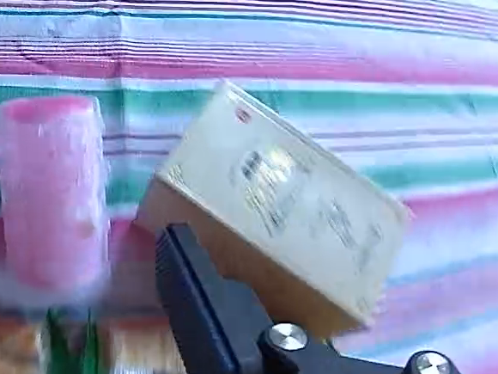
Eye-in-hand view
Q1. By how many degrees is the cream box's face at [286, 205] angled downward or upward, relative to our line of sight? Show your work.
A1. Normal (right, down, forward): [0.35, -0.36, -0.86]
Result: up by 21 degrees

